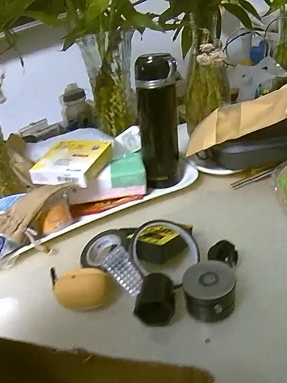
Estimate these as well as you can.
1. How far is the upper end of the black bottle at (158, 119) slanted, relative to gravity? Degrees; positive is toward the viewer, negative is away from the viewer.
-1
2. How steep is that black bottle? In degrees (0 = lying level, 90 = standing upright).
88°.
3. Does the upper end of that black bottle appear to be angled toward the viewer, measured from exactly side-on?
Yes.
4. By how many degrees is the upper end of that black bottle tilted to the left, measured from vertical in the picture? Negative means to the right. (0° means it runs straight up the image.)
4
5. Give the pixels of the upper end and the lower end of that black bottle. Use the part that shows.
(154, 53) and (163, 187)
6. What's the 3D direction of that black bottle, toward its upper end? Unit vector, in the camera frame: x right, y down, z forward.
[-0.13, -0.88, -0.47]
